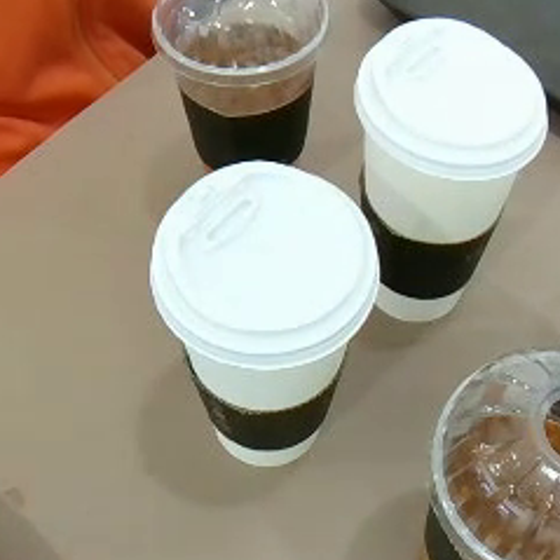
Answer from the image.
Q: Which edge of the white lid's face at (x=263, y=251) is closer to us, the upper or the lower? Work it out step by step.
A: Normal (right, down, forward): x=0.04, y=-0.48, z=-0.87
Result: the lower edge
